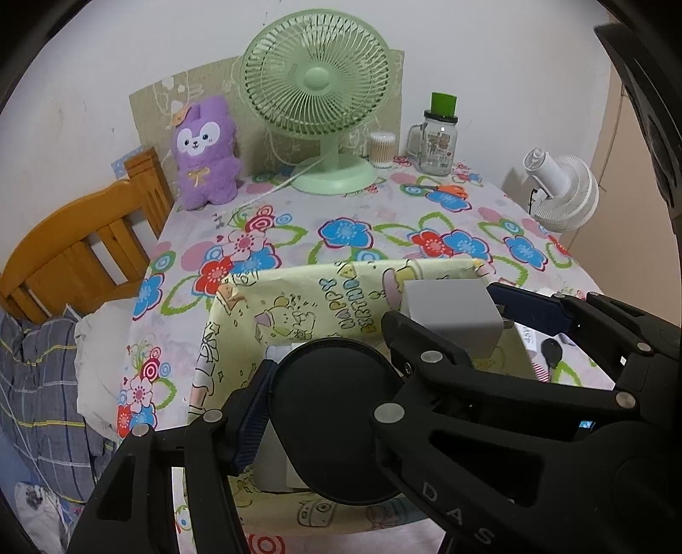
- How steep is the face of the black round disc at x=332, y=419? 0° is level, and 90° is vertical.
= 2 deg
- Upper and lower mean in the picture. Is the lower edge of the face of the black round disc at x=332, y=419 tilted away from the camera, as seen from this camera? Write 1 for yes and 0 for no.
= 0
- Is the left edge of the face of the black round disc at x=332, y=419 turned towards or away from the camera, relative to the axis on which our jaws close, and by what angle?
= 3 deg away
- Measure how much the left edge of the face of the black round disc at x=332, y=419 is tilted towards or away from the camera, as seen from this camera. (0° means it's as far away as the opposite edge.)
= 4 deg away
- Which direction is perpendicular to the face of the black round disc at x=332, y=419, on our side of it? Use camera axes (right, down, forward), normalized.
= (-0.04, -0.68, -0.73)
